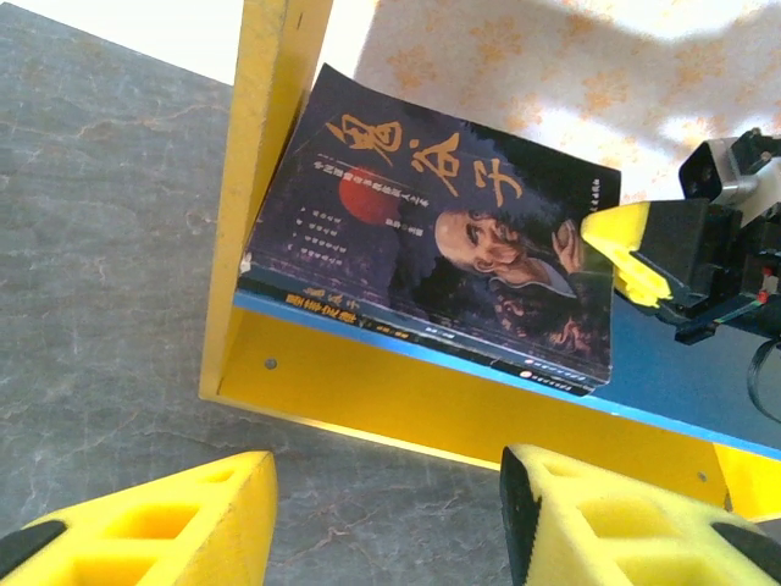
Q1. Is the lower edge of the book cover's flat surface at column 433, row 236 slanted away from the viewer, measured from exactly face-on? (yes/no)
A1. no

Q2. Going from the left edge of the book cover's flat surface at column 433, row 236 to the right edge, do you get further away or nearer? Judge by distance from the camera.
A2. further away

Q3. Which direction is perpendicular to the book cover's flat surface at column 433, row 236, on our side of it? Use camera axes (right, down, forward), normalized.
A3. (0.31, -0.40, -0.87)

